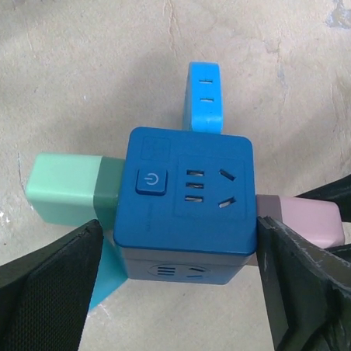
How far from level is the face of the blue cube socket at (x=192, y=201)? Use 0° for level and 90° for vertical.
33 deg.

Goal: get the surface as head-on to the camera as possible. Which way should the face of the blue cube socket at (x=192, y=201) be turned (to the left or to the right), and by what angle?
Turn it 7 deg to the left.

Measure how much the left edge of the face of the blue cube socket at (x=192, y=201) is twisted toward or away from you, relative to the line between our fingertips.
7 deg toward me.

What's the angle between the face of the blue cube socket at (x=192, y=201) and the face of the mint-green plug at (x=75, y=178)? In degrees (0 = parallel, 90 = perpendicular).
6 deg.

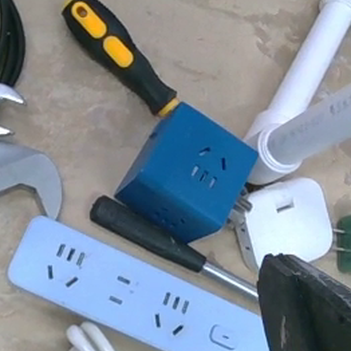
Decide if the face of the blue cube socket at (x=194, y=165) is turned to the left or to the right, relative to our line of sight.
To the right.

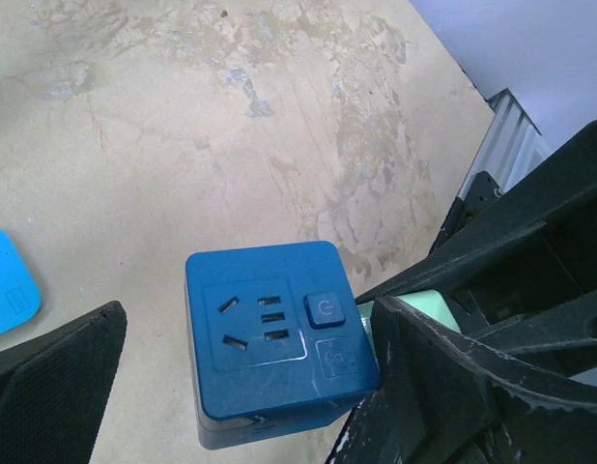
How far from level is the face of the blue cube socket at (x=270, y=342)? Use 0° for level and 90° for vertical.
25 deg.

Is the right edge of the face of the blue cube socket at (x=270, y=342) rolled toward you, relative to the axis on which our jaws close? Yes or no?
No.

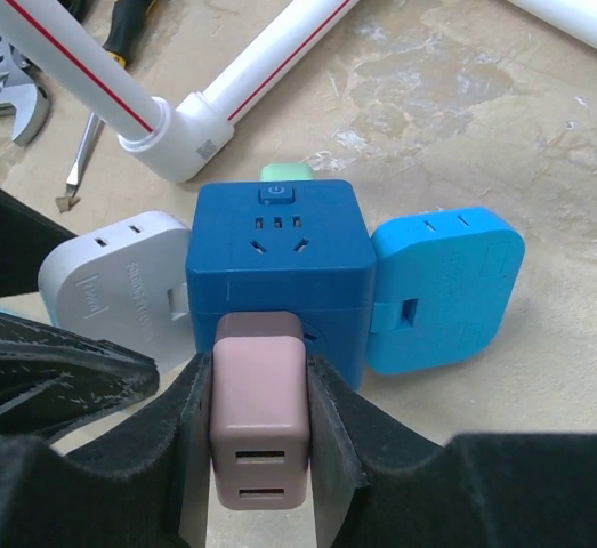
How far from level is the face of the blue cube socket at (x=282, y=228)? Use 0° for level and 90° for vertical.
36 deg.

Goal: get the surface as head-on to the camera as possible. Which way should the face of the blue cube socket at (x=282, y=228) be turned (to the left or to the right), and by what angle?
Turn it 2 deg to the right.

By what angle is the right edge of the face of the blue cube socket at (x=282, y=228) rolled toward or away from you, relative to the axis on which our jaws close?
2 deg toward me.

